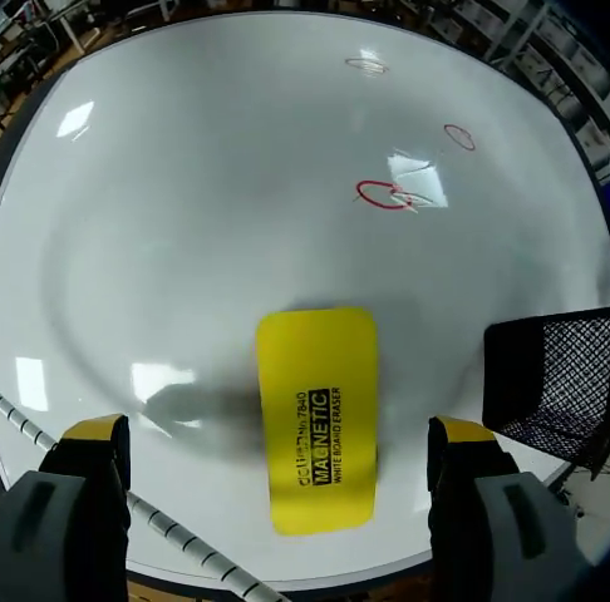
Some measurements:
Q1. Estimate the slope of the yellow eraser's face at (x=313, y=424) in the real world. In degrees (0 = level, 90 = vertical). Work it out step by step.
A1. Normal (right, down, forward): [0.07, -0.15, -0.99]
Up: [0.11, -0.13, -0.99]
Result: 3°

